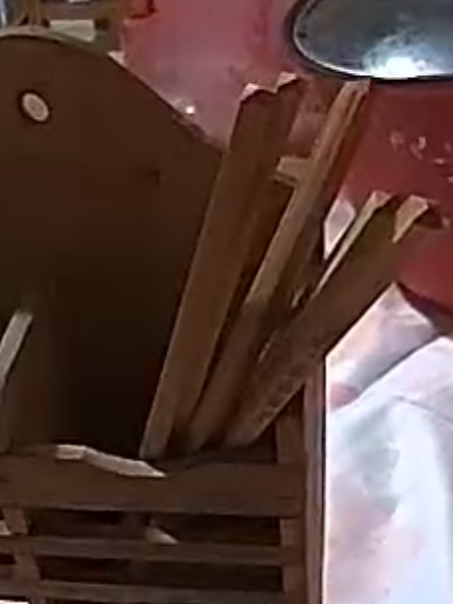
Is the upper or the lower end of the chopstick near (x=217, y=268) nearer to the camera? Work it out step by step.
Ends: upper (x=280, y=73); lower (x=156, y=464)
Axis, lower to upper (right, down, forward): (0.22, -0.66, -0.72)
Result: upper
